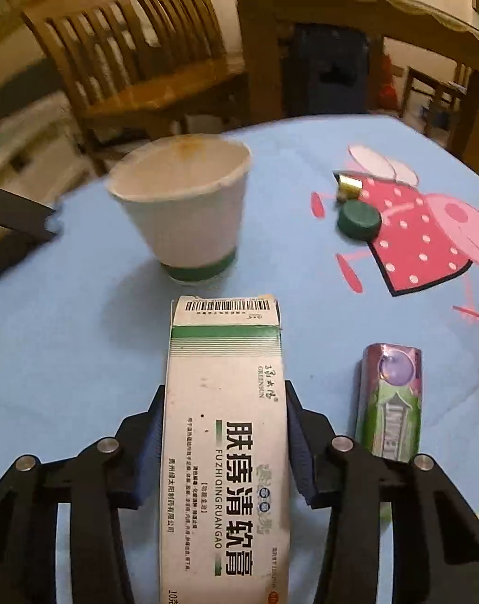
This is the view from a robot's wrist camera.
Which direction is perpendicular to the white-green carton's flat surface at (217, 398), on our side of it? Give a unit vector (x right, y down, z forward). (0.01, -0.58, -0.82)
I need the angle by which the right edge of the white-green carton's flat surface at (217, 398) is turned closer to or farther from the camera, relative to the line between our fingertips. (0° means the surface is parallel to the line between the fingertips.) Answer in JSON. {"direction": "closer", "degrees": 3}
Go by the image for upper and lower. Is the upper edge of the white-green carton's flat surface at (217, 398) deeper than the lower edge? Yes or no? Yes
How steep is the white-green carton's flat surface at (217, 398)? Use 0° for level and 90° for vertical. 6°
